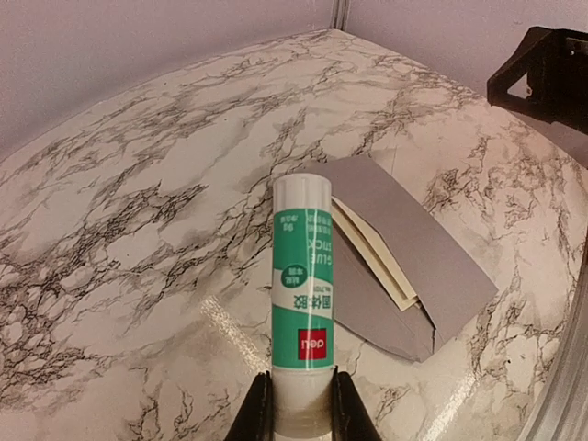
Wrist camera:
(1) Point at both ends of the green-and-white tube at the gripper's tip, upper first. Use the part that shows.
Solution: (300, 174) and (305, 437)
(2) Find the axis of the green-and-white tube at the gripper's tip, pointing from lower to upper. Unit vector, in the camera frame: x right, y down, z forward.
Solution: x=-0.01, y=-0.96, z=0.28
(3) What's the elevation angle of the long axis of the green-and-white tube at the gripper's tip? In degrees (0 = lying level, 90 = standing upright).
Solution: 23 degrees.
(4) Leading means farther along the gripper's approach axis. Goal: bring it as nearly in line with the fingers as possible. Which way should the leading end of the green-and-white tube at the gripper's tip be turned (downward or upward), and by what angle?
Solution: Turn it 51 degrees down.
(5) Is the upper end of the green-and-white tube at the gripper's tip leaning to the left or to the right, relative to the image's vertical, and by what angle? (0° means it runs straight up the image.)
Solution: 1 degree left.
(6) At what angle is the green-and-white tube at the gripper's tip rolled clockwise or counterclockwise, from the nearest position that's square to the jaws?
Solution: 0 degrees.
